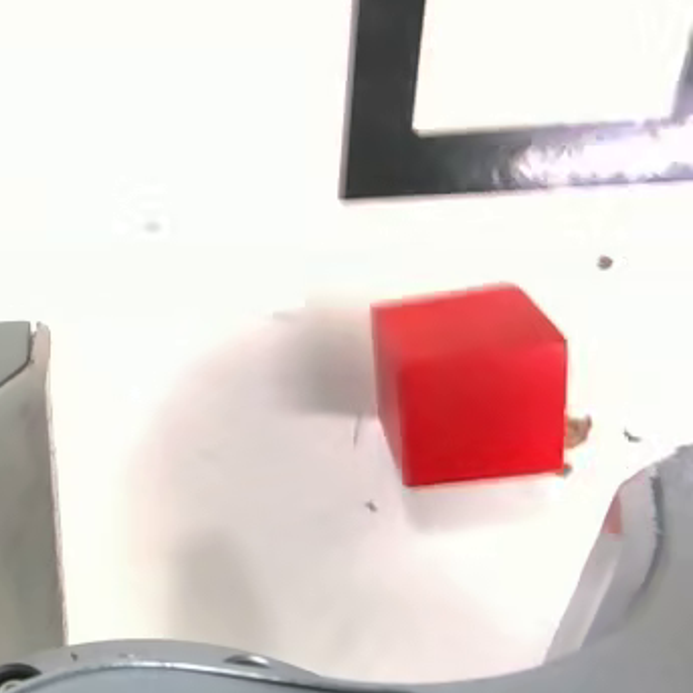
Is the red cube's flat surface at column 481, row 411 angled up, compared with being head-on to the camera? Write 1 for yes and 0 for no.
0
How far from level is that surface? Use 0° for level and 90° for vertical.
4°.
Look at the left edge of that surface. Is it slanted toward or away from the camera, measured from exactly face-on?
Toward.
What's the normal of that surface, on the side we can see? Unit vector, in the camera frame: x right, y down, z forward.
(0.09, 0.38, -0.92)
